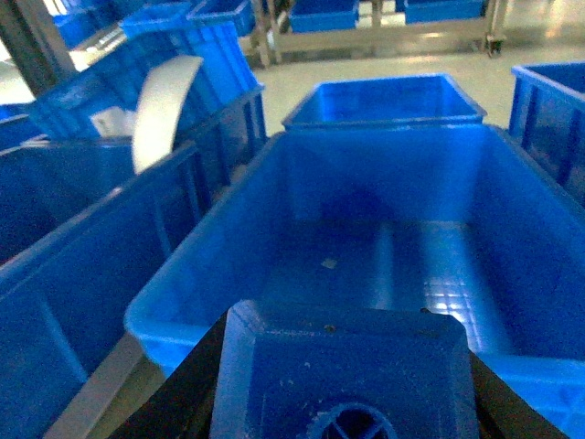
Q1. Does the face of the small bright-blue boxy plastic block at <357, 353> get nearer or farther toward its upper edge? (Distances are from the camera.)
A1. Farther

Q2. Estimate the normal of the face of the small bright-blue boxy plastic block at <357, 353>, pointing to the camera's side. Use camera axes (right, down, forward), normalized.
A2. x=0.02, y=-0.48, z=-0.88

